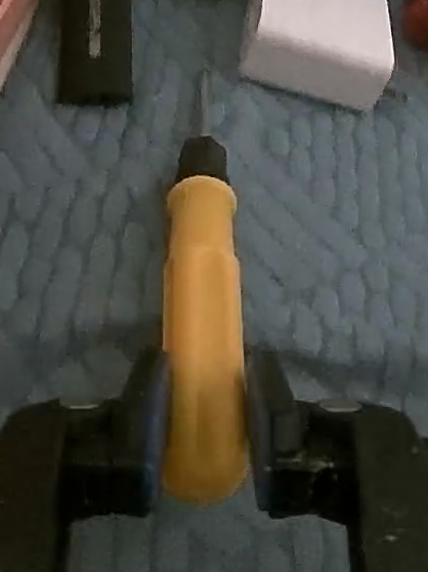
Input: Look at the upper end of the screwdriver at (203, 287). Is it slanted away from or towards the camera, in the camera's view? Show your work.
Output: Ends: upper (198, 71); lower (208, 502)
Axis, lower to upper (right, down, forward): x=-0.03, y=-0.66, z=0.75
Result: Away.
